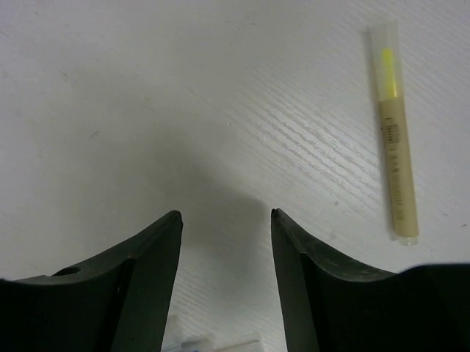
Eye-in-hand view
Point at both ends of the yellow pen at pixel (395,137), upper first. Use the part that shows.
(382,24) and (408,245)
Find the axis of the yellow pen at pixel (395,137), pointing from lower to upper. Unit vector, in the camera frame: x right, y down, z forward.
x=-0.16, y=-0.98, z=-0.07
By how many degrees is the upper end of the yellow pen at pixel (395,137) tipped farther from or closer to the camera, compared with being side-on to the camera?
2° closer to the camera.
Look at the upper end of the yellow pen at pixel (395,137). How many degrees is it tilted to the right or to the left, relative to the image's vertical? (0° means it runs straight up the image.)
7° to the left.
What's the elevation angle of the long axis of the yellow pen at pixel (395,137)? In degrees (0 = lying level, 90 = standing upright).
2°.
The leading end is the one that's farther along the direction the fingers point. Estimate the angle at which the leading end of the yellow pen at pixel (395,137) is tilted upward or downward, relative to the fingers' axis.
45° upward.
